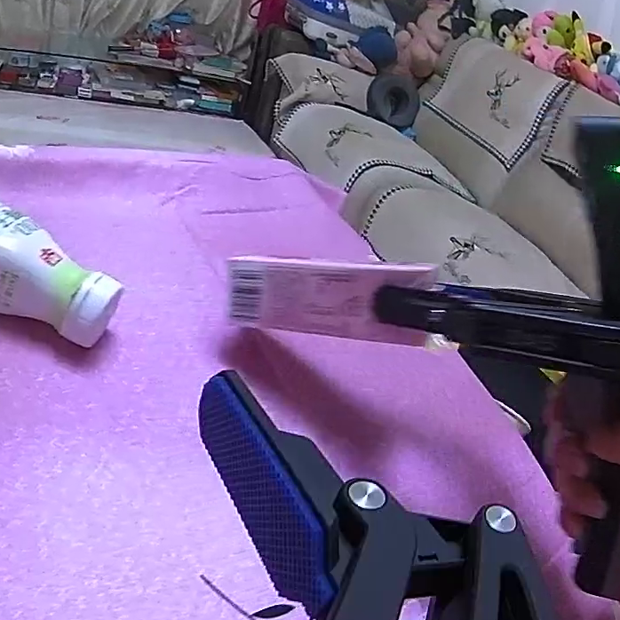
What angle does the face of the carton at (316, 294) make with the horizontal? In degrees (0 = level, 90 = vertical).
85°
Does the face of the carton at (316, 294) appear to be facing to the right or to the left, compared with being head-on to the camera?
to the left
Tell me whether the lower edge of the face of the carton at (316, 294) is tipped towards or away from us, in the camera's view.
away from us
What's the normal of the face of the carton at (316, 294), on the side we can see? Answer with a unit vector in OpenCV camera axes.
(-0.28, 0.34, -0.90)
